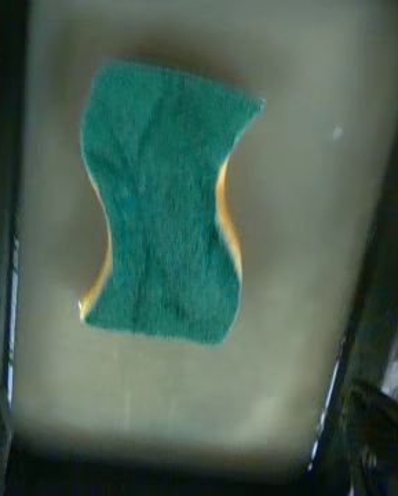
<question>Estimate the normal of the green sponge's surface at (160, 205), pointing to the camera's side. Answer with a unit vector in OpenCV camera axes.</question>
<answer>(0.05, 0.25, -0.97)</answer>
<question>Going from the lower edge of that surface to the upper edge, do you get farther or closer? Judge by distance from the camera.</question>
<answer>Closer</answer>
